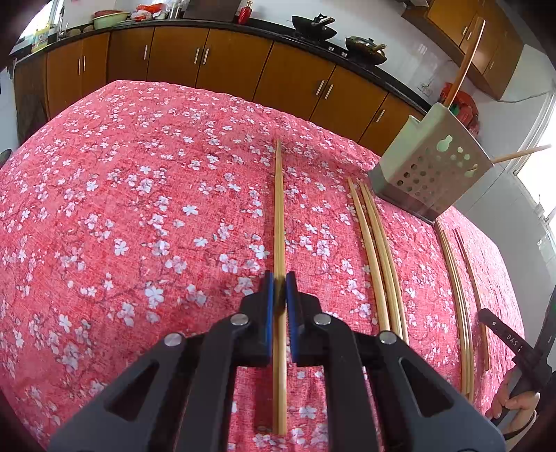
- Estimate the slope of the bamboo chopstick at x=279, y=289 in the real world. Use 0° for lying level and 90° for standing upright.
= 1°.
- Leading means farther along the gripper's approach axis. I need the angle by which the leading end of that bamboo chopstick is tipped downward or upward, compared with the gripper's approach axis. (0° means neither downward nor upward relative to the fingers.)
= Up by 36°.
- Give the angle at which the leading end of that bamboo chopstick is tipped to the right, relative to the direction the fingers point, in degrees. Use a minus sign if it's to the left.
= 0
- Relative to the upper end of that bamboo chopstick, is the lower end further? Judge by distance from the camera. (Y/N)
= N
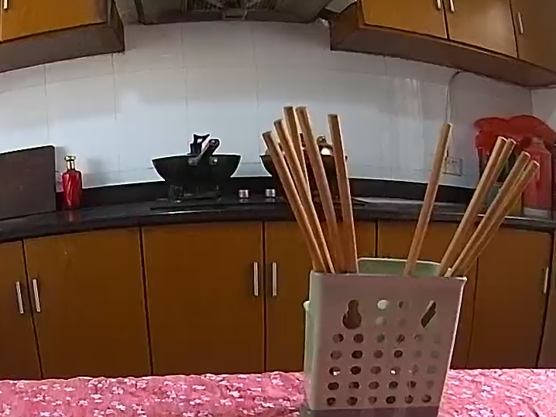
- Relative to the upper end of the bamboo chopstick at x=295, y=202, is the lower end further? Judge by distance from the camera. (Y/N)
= Y
